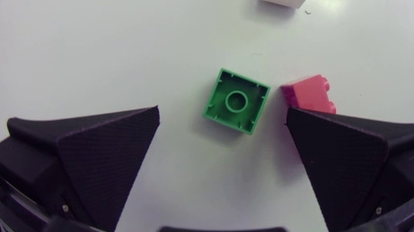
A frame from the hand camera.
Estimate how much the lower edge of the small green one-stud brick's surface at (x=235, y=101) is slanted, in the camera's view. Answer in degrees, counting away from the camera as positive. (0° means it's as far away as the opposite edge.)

6

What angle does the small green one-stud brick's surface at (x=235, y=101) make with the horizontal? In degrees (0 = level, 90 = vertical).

2 degrees

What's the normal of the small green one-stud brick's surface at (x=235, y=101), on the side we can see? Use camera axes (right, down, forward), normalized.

[-0.17, 0.17, -0.97]

